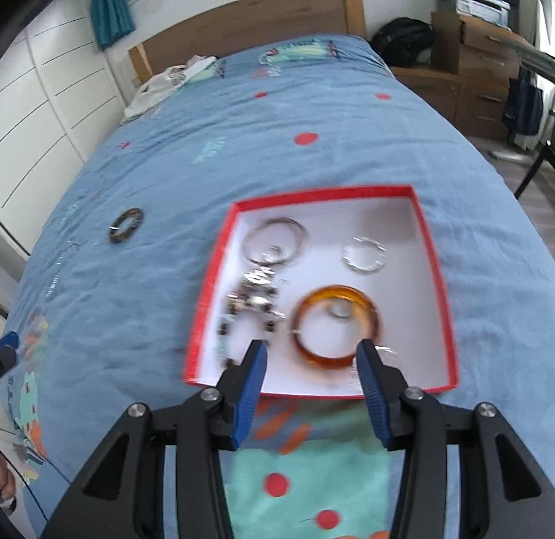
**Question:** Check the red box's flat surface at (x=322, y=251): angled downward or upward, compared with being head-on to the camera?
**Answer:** upward

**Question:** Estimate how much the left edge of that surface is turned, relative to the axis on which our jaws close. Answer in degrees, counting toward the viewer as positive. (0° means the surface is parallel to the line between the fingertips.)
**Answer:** -10

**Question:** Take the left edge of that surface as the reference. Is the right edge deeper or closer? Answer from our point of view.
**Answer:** closer

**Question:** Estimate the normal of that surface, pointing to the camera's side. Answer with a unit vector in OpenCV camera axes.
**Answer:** x=-0.28, y=-0.55, z=-0.79

